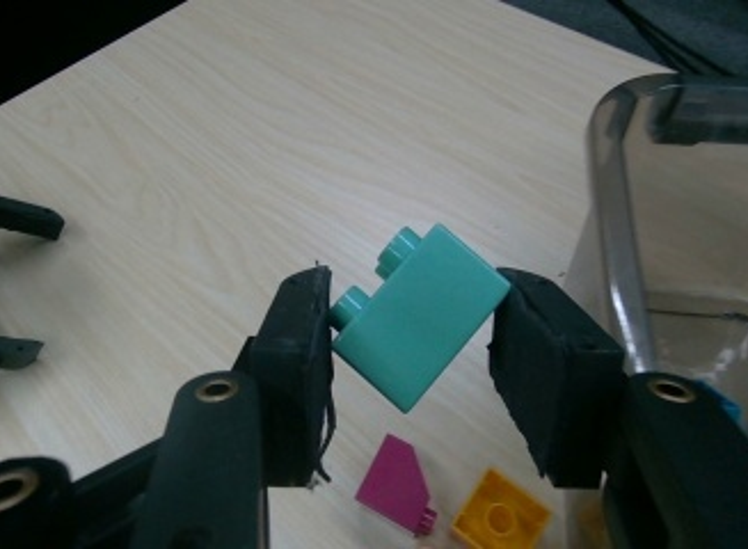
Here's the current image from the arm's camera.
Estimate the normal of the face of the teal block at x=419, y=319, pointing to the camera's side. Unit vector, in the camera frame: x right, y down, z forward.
[-0.05, -0.14, -0.99]
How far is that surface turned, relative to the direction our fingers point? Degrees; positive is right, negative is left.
-4
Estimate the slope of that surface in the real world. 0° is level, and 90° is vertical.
24 degrees
